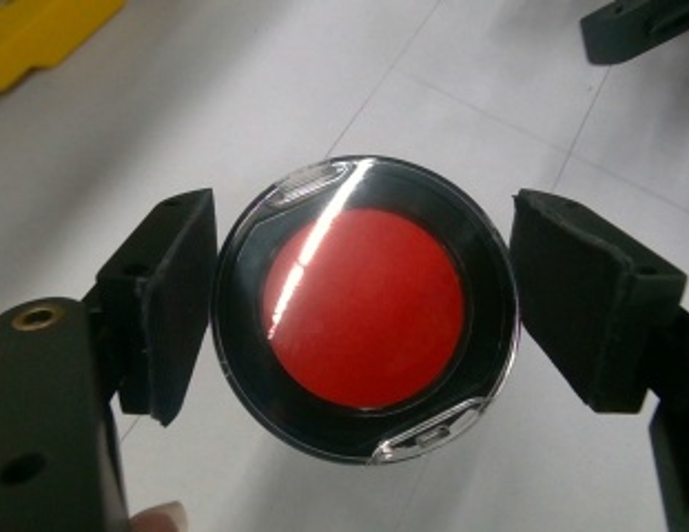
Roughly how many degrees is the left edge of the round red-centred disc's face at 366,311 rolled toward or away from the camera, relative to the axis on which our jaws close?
2° toward
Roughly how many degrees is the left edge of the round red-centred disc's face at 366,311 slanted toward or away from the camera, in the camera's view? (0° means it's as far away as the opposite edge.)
6° toward
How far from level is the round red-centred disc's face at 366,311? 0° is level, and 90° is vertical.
11°
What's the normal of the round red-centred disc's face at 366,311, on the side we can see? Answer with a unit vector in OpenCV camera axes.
x=0.06, y=-0.21, z=-0.98
